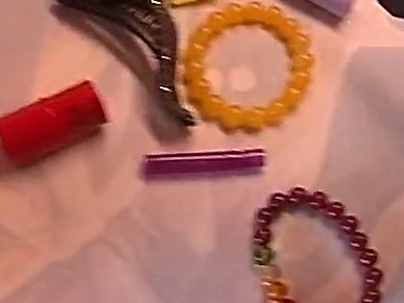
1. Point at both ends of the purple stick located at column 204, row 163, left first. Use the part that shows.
column 142, row 165 and column 265, row 159
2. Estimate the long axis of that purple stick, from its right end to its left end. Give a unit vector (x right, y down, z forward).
x=-0.99, y=0.05, z=-0.10
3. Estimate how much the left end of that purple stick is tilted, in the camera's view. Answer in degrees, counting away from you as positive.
-6
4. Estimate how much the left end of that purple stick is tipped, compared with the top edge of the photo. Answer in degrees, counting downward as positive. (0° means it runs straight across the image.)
3
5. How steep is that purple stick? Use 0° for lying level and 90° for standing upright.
0 degrees.
